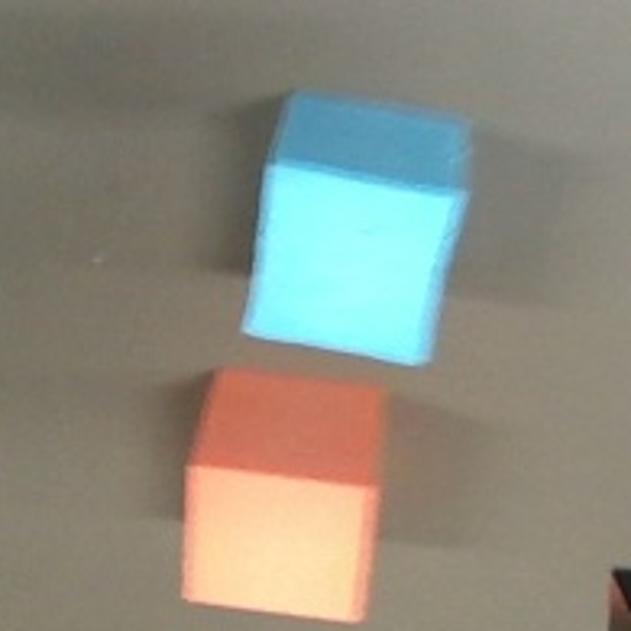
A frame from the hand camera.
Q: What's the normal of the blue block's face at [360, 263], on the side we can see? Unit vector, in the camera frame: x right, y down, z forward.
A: x=-0.12, y=0.50, z=-0.86
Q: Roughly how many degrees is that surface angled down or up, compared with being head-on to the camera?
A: down by 28 degrees
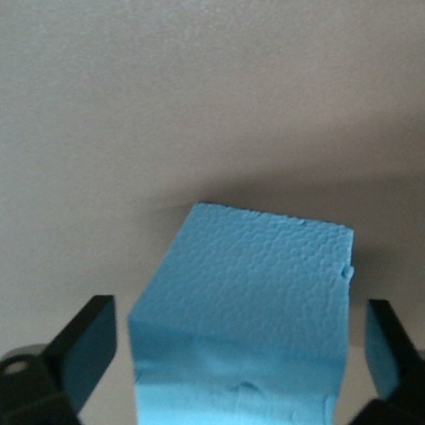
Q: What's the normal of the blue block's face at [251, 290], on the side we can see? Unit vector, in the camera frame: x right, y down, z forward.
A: x=-0.01, y=-0.79, z=-0.61
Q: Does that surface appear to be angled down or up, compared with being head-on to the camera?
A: up
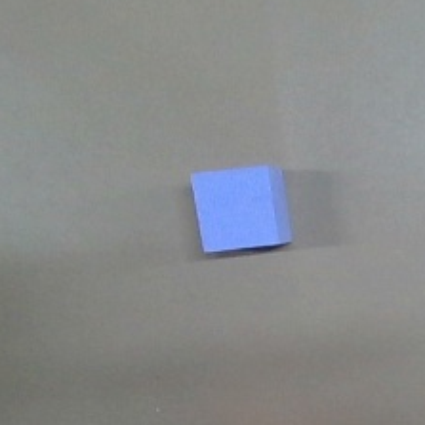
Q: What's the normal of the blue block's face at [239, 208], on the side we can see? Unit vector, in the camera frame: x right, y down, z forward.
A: x=-0.25, y=0.01, z=-0.97
